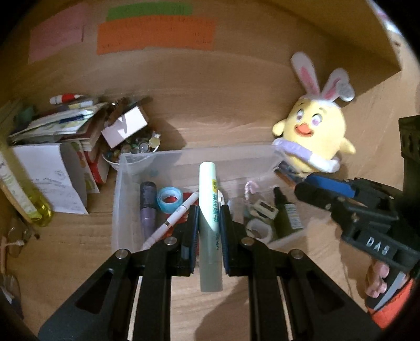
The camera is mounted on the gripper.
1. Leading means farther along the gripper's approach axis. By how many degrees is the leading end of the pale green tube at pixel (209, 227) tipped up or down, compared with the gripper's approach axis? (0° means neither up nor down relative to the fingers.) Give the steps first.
Ends: upper (207, 161); lower (210, 292)
Axis, lower to upper (right, down, forward): [-0.02, -0.84, 0.54]
Fingers: [-0.01, -0.27, 0.96]
Result: 42° up
